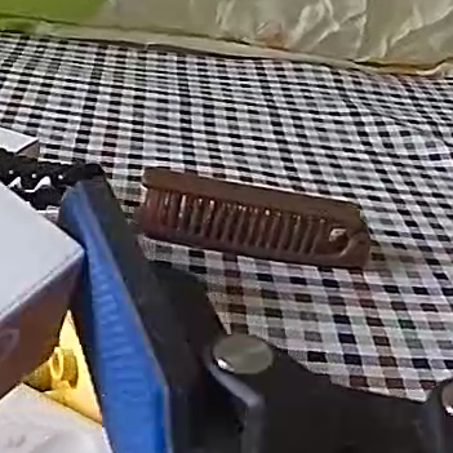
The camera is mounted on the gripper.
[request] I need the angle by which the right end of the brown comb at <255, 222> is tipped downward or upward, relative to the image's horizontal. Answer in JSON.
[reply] {"direction": "down", "degrees": 10}
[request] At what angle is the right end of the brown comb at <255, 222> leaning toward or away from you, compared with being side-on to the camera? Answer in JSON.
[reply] {"direction": "away", "degrees": 7}
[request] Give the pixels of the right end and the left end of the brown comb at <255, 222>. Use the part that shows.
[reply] <373, 242> and <137, 200>
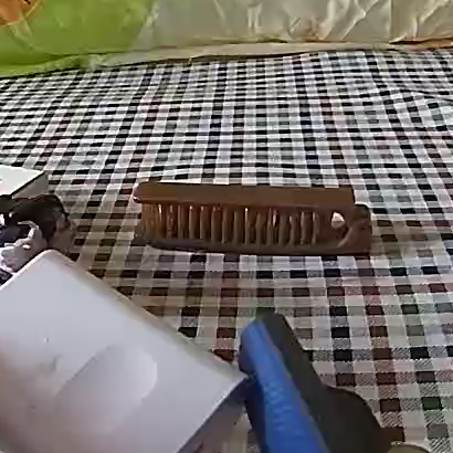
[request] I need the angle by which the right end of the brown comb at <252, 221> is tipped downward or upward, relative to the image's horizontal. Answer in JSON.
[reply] {"direction": "down", "degrees": 2}
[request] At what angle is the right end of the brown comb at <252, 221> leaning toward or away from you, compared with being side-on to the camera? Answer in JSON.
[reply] {"direction": "toward", "degrees": 4}
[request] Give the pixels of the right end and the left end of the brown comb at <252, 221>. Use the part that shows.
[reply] <372, 223> and <132, 217>
